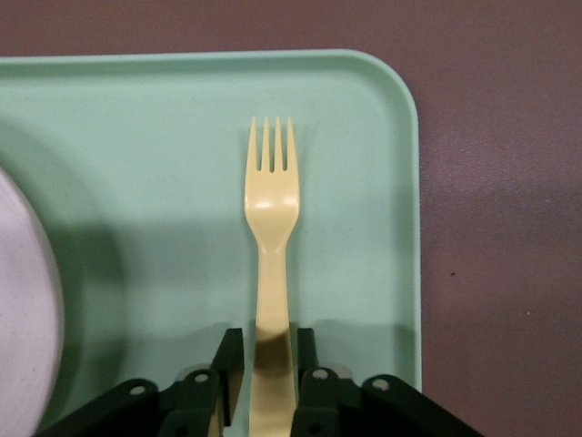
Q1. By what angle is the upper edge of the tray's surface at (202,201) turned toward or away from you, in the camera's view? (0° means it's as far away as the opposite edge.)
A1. away by 2°

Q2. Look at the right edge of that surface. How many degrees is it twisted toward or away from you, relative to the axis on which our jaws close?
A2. toward by 1°

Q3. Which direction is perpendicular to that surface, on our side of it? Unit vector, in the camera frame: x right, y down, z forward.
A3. x=-0.02, y=0.01, z=-1.00

